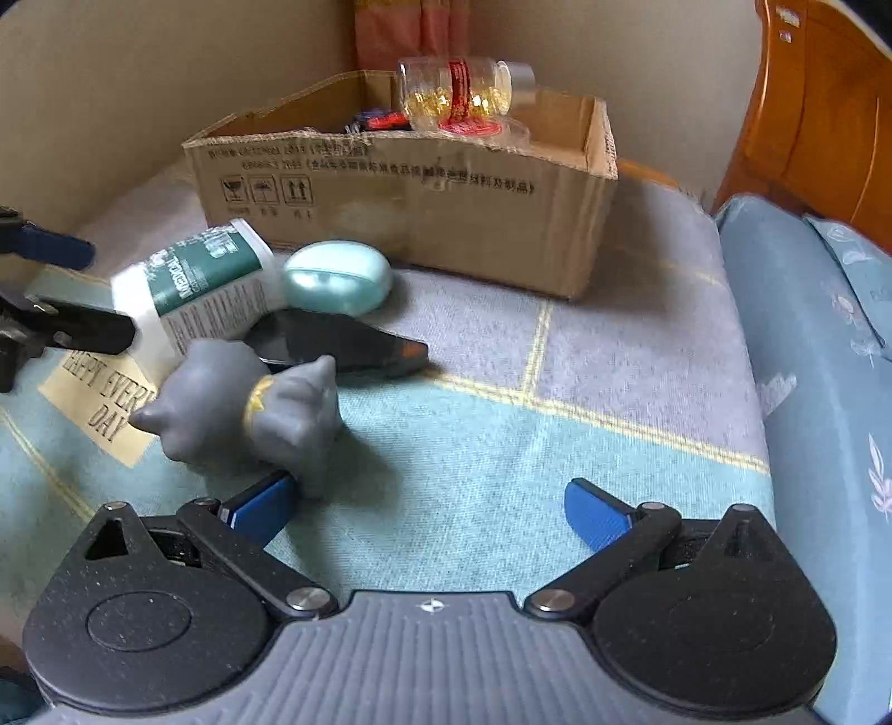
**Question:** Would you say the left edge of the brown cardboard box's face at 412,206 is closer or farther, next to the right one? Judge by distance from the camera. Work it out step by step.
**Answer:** Normal (right, down, forward): (-0.28, 0.71, -0.64)
Result: Farther

